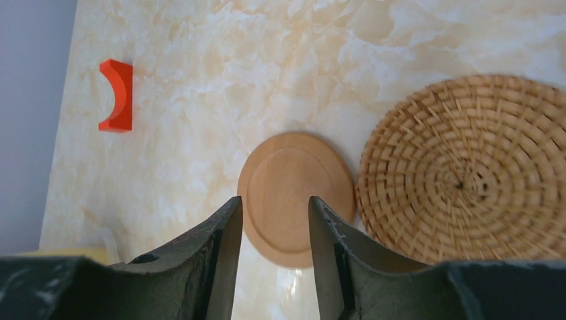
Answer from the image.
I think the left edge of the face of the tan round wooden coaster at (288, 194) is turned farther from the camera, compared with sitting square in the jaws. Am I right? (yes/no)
yes
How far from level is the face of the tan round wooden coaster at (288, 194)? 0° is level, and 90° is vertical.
4 degrees
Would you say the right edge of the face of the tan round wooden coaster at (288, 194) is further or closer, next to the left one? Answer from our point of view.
closer
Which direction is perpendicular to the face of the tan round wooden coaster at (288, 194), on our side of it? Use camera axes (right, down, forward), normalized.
x=-0.55, y=0.00, z=-0.84
